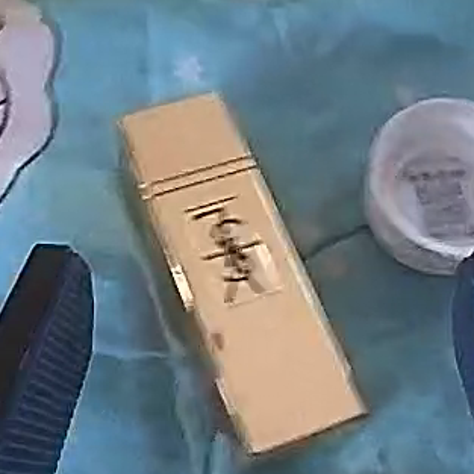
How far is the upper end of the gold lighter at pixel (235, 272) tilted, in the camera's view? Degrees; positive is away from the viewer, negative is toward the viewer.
21
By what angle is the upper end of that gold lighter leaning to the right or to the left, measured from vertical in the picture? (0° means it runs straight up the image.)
23° to the left
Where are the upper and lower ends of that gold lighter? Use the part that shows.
(165, 100) and (309, 442)
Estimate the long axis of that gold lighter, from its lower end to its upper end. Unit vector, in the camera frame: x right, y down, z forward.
[-0.36, -0.86, 0.37]
